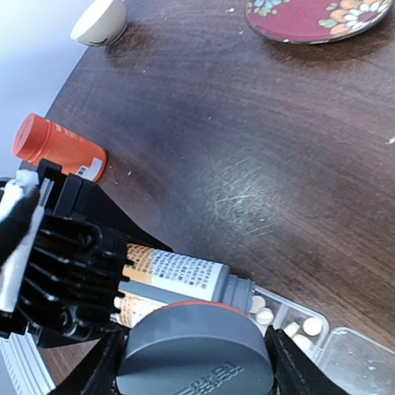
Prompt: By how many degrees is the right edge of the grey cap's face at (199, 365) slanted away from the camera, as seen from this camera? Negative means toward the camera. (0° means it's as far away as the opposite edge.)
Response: 2

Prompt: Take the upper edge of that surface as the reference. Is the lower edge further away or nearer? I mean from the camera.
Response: Further away

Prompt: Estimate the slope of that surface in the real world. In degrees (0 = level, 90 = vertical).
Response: 44°

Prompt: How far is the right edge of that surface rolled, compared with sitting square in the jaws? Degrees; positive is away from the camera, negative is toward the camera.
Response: 0

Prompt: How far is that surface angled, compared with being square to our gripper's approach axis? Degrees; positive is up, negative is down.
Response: 14

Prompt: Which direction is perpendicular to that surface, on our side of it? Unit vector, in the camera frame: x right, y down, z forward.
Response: (0.02, 0.18, -0.98)

